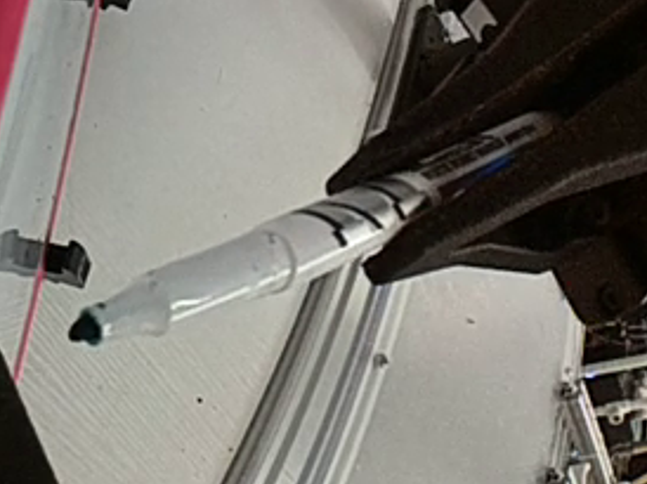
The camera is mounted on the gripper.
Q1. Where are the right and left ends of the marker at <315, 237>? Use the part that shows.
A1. <552, 115> and <68, 333>

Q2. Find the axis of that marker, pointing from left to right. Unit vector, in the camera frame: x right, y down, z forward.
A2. x=0.70, y=-0.30, z=0.65

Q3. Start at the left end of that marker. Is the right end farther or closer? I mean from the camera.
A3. Farther.

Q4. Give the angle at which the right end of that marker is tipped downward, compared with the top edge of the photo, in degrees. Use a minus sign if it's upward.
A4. -24

